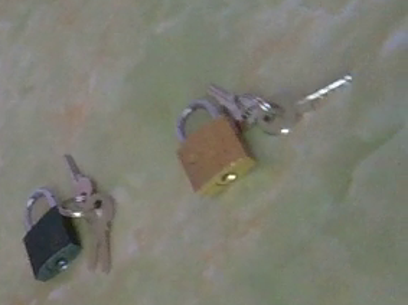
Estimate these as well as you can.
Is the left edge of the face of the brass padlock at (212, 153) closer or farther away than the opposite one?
Farther away.
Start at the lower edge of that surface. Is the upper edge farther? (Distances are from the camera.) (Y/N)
Y
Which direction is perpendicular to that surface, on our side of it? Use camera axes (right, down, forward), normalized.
[-0.57, -0.31, -0.76]
